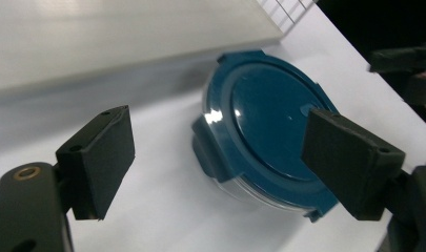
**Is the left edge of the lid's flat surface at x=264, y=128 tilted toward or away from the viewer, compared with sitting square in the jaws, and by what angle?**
21° toward

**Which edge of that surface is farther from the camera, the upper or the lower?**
upper

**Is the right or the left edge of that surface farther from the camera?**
right

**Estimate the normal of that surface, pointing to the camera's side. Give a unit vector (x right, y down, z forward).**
(0.39, -0.46, -0.80)

